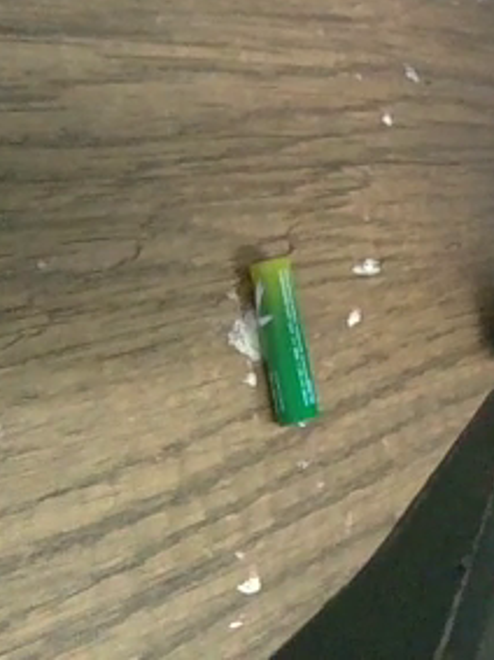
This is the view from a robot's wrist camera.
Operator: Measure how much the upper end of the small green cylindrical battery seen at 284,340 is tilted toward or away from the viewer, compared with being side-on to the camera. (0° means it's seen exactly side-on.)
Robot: 0 degrees
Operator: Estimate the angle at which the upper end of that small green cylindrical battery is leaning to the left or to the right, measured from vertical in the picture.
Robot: 10 degrees to the left
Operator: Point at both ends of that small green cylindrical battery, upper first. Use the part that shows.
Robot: 270,258 and 298,424
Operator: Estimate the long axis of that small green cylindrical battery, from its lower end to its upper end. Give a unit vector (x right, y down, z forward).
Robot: [-0.19, -0.98, 0.01]
